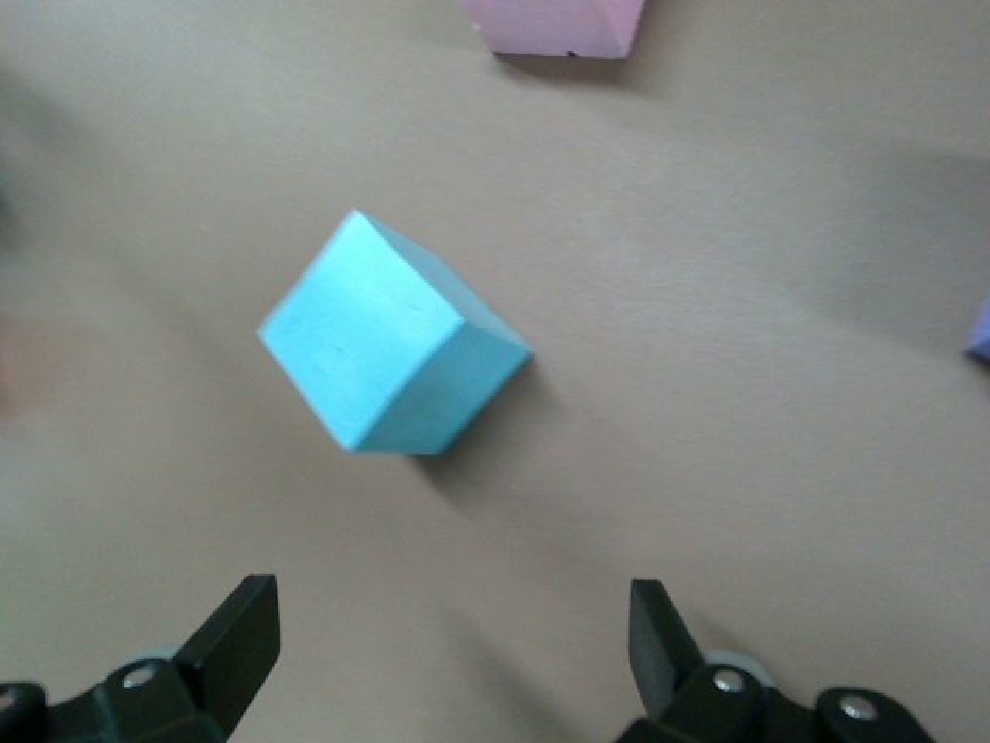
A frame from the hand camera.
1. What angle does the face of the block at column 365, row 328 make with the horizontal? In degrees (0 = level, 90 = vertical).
2 deg
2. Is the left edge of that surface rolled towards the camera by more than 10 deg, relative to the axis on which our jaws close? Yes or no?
no
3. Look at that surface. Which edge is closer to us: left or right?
the right edge
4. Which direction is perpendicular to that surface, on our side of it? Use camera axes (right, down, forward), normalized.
(-0.40, -0.15, -0.91)
